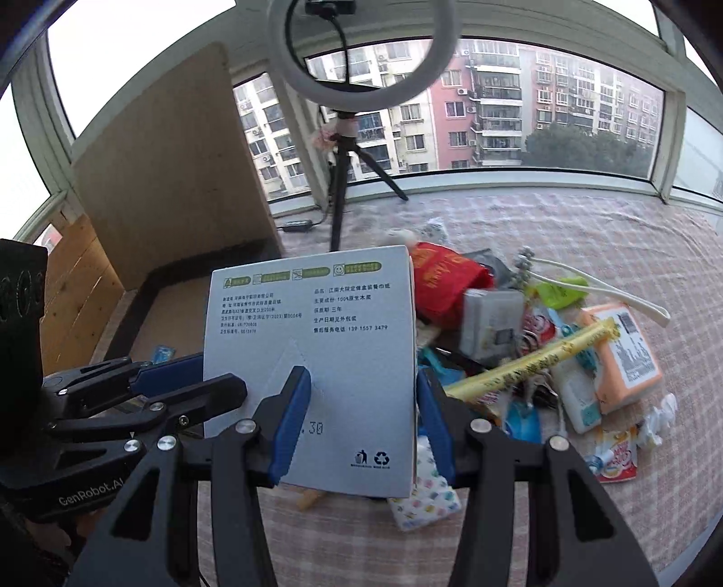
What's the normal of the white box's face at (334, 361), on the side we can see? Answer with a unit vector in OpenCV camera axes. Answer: x=-0.24, y=-0.28, z=-0.93
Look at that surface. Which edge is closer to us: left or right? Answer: right
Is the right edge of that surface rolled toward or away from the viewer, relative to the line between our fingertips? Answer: toward
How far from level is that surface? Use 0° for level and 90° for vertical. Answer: 24 deg
